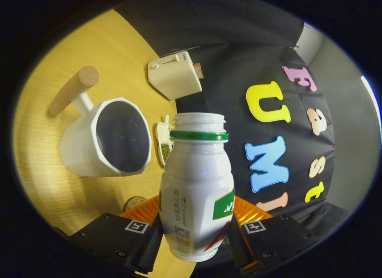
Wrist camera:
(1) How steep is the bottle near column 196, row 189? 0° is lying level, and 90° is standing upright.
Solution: 18 degrees
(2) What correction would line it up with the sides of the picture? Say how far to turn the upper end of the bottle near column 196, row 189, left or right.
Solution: turn it 5 degrees left
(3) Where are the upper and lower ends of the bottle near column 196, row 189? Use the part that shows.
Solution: column 203, row 112 and column 189, row 261
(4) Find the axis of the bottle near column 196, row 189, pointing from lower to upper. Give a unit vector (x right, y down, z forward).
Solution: [0.08, -0.99, 0.10]
